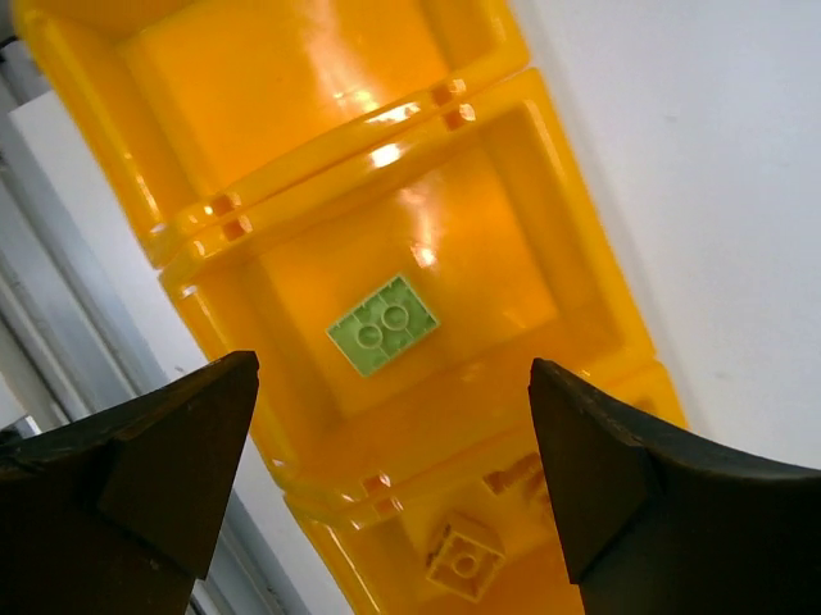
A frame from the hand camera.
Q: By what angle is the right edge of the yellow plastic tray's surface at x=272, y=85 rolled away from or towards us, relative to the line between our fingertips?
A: 2 degrees away from us.
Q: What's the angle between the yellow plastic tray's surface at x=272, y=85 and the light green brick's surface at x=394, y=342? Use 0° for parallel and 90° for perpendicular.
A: 2 degrees.
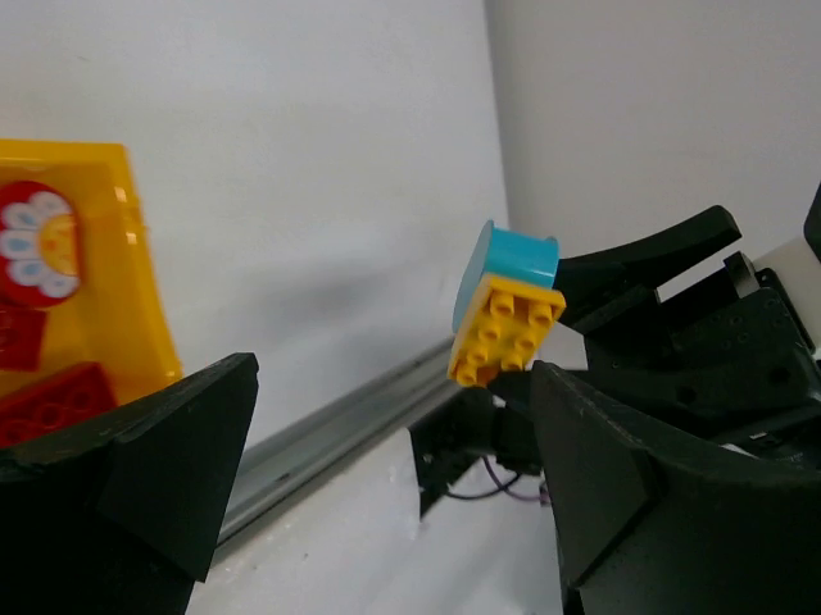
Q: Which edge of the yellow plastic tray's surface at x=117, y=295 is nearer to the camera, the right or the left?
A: The right edge.
